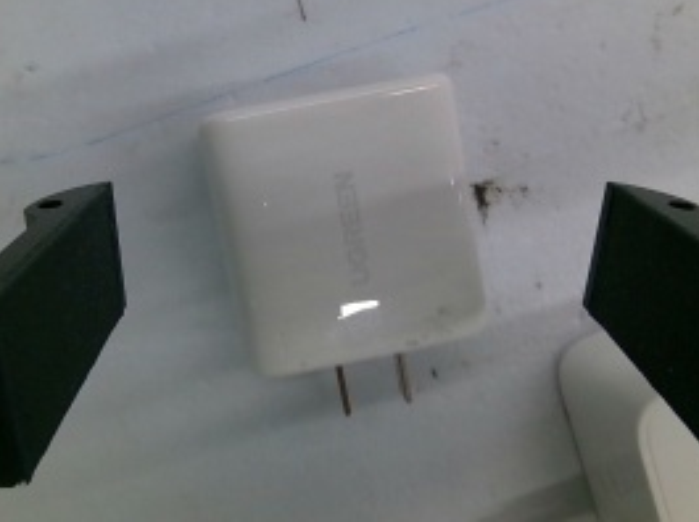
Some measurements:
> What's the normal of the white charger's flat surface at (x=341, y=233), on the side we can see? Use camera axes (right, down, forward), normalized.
(0.12, 0.18, -0.98)
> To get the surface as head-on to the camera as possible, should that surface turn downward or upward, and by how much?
turn it 8 degrees upward
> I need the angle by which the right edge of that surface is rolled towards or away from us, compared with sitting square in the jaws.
3 degrees away from us
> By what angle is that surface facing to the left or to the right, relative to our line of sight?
6 degrees to the right
